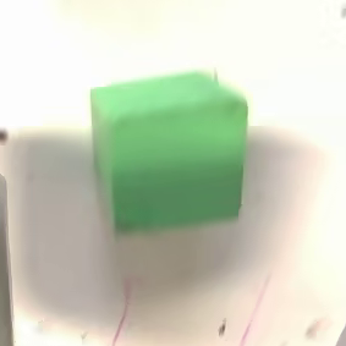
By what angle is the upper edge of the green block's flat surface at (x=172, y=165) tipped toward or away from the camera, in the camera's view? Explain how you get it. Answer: Normal (right, down, forward): x=0.31, y=0.38, z=-0.87
Result: Toward by 23°
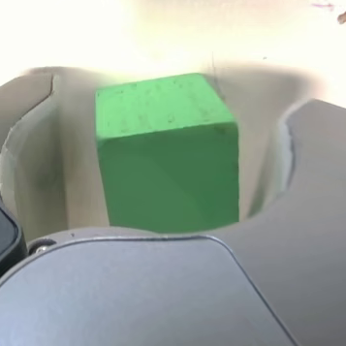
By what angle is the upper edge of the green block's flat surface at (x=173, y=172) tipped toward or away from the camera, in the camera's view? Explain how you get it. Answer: Normal (right, down, forward): x=0.23, y=0.50, z=-0.84
Result: Toward by 31°
